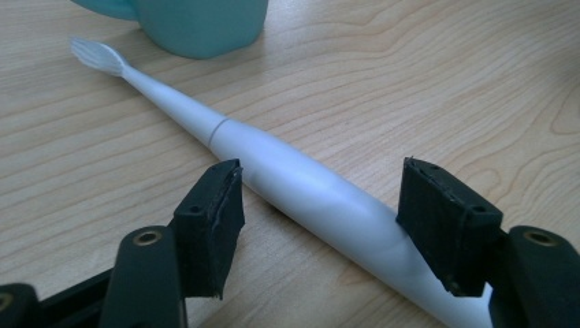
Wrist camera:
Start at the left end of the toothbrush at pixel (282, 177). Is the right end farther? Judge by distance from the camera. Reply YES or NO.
NO
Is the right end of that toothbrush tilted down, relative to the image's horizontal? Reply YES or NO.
YES
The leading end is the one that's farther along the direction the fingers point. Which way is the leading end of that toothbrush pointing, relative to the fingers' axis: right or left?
left
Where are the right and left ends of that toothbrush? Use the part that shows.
(492, 322) and (75, 34)
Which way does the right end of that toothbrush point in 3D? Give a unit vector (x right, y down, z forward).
[0.81, 0.55, -0.22]
